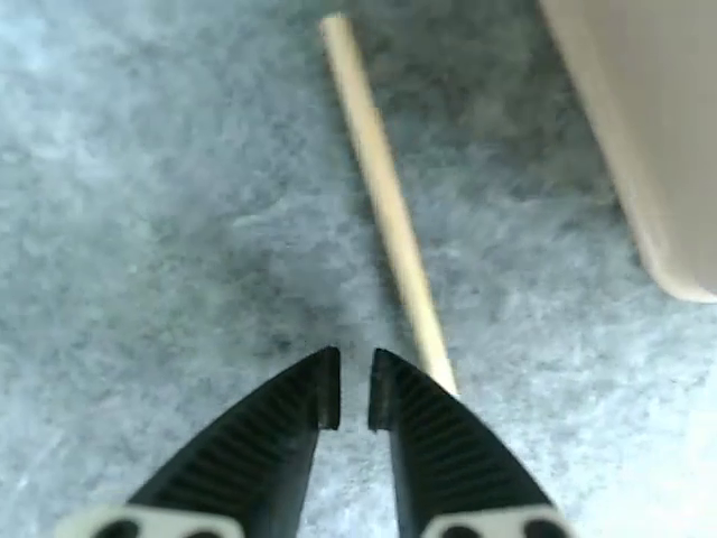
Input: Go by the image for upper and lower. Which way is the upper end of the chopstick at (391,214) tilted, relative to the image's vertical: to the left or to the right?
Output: to the left
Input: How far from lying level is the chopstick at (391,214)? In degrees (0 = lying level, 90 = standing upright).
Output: 2°
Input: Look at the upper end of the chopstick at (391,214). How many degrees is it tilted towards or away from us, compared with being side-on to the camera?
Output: towards us by 16°
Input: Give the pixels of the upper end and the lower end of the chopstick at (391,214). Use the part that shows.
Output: (332,13) and (446,399)
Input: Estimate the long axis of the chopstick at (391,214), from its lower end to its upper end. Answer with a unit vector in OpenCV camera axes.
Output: [-0.30, -0.90, -0.31]
